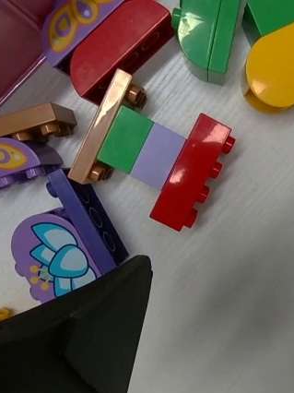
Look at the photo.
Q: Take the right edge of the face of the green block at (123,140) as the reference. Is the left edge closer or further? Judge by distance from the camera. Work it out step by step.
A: Normal (right, down, forward): (-0.14, 0.07, -0.99)
Result: Further
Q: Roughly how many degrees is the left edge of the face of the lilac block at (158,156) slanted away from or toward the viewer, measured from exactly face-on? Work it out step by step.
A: Normal (right, down, forward): (-0.15, 0.04, -0.99)
Result: Away from the viewer by 7 degrees
